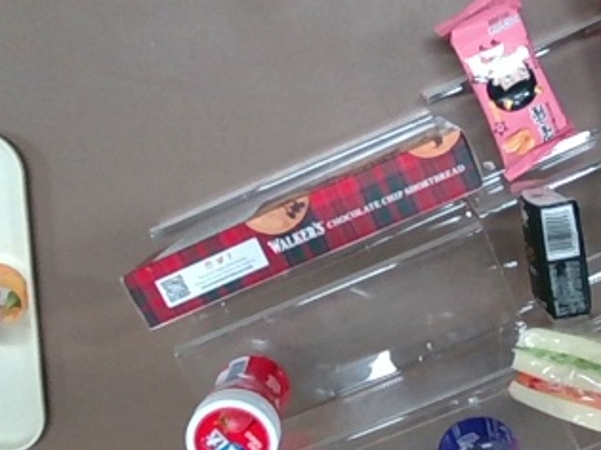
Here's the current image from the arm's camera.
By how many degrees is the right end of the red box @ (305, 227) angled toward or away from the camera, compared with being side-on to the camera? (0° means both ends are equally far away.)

10° toward

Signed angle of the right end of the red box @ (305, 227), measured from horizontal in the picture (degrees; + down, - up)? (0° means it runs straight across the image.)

-24

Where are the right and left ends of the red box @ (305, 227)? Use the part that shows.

(471, 154) and (134, 302)

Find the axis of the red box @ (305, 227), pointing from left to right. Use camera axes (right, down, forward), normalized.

x=0.90, y=-0.40, z=-0.16

